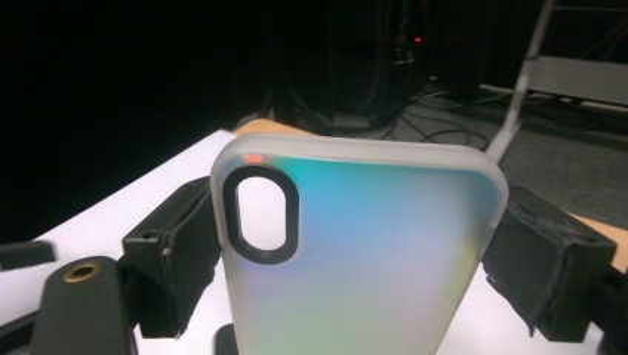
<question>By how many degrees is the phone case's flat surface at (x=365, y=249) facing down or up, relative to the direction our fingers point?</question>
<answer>down by 11 degrees</answer>
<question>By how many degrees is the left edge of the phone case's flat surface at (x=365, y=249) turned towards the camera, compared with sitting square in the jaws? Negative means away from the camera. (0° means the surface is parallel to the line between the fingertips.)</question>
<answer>-3</answer>
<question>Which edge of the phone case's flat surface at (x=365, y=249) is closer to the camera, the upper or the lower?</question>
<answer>the upper edge</answer>
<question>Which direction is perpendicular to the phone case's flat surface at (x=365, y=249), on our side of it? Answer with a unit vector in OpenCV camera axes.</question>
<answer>x=-0.05, y=0.49, z=-0.87</answer>
